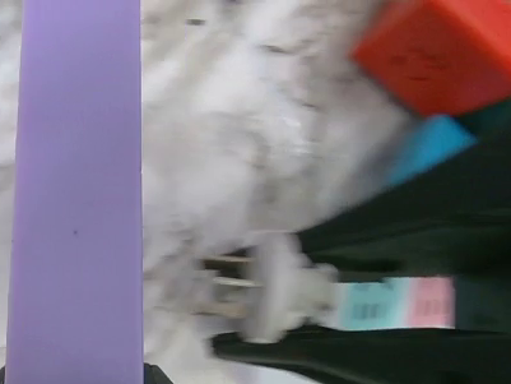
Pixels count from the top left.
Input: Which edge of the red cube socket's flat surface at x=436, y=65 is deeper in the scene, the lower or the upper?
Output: Lower
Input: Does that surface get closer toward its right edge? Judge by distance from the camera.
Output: Yes
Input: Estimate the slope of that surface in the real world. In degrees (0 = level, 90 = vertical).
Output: 89°
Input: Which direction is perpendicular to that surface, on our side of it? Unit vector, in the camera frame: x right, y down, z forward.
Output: [-0.52, 0.80, -0.29]
